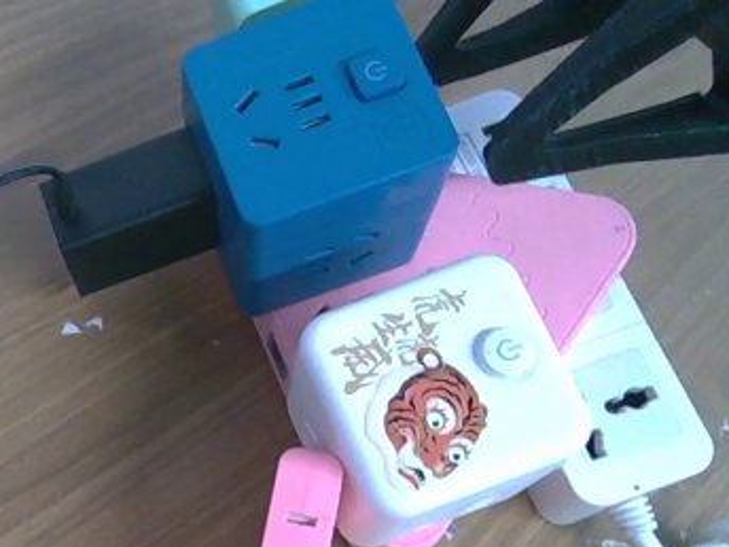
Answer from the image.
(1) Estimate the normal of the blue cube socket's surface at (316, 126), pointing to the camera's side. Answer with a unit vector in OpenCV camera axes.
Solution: x=0.13, y=-0.44, z=-0.89
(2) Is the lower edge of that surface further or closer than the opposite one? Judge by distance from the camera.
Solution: Closer.
